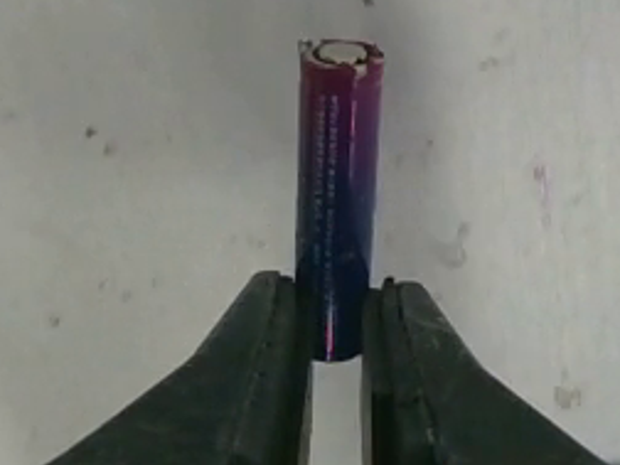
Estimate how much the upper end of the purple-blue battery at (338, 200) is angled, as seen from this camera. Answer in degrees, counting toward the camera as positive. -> 24
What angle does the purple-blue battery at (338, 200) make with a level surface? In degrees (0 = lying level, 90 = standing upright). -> 4 deg.
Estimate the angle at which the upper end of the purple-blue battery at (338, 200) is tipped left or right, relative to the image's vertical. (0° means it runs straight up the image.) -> 1 deg right.
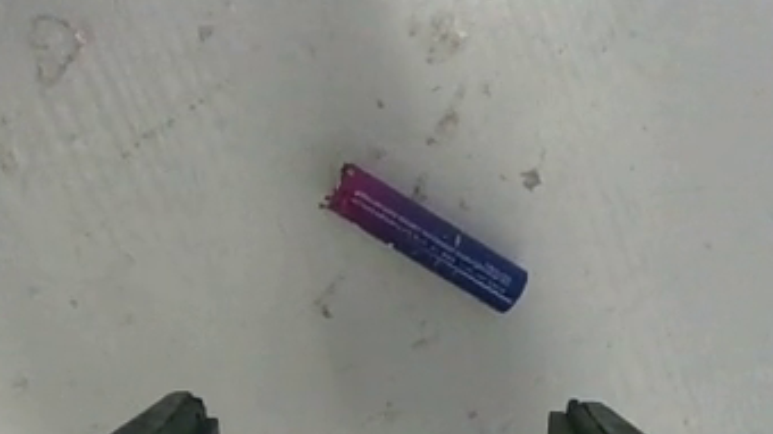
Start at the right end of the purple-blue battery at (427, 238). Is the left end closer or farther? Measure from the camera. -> Closer.
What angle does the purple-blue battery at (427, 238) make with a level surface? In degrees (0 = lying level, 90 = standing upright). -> 1 deg.
